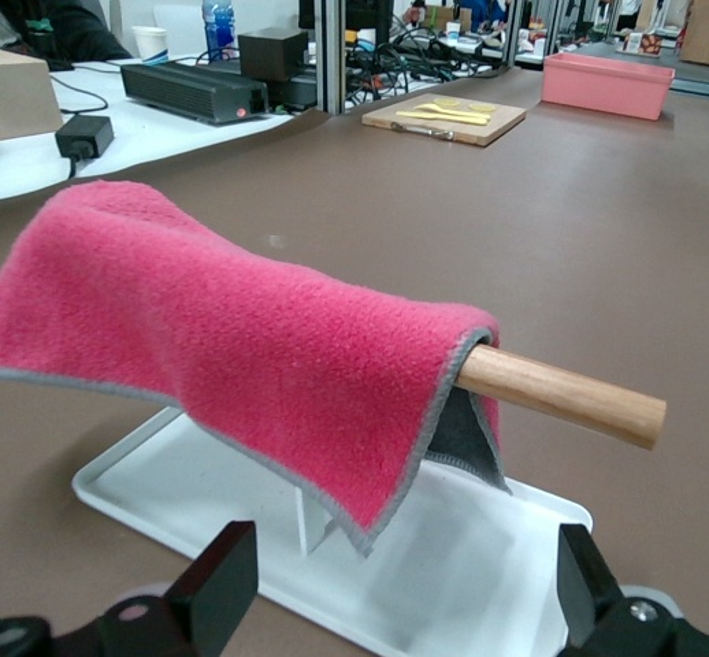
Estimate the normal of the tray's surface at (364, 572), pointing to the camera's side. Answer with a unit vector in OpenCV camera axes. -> x=-0.01, y=-0.84, z=-0.54
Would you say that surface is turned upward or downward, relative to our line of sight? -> Up
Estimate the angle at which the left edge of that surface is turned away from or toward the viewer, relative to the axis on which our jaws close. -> Toward by 6°
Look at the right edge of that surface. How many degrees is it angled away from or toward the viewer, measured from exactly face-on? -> Toward by 1°
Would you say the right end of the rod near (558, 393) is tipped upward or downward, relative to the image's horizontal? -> Down
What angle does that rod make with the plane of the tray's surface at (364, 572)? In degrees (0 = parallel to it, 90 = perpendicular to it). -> 2°
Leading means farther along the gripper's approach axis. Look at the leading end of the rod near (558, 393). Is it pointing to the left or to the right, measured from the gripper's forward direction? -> Left
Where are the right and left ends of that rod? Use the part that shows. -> (662, 428) and (462, 361)
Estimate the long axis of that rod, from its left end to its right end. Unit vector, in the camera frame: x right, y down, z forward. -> x=0.87, y=0.30, z=-0.40
